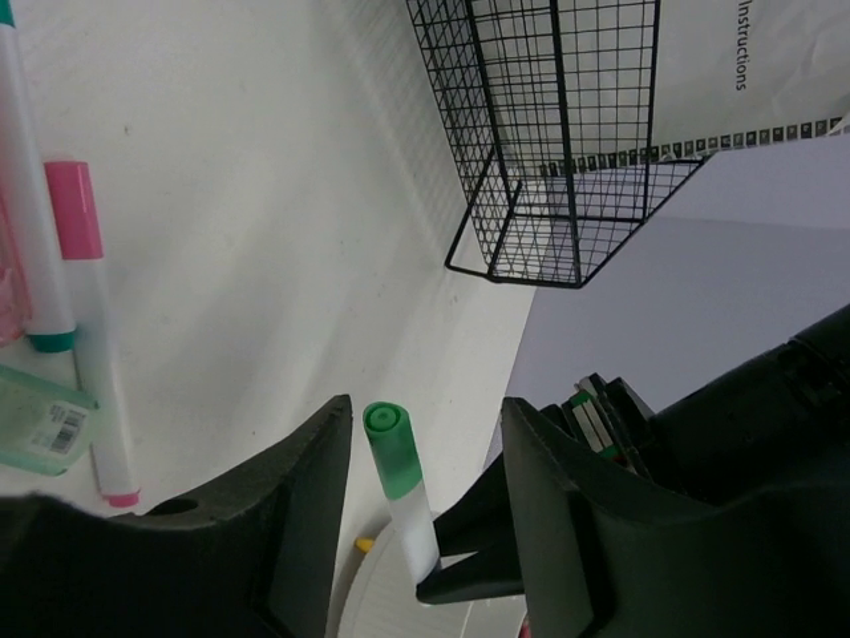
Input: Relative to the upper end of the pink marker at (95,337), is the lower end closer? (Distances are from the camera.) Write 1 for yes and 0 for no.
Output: 0
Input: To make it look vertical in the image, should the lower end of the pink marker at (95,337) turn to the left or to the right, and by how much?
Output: Turn it left by 10 degrees
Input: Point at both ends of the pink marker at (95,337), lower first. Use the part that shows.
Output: (125,507) and (65,161)
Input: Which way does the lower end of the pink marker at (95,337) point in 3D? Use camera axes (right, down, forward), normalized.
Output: (0.01, 0.97, 0.25)
